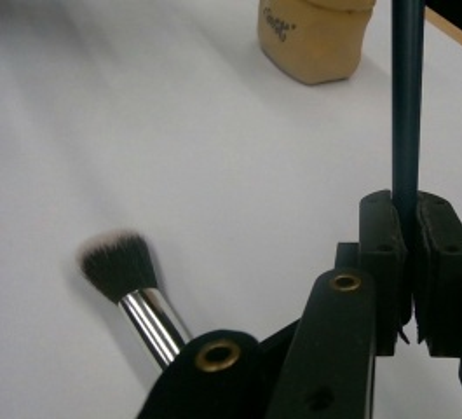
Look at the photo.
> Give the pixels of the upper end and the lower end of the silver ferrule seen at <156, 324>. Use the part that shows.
<136, 289> and <177, 359>
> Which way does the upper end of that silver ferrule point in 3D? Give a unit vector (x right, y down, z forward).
[-0.50, -0.70, 0.51]
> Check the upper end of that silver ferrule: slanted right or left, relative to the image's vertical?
Left.
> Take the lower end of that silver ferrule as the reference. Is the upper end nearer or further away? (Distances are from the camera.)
Further away.
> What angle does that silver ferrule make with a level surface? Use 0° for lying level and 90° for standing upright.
3 degrees.
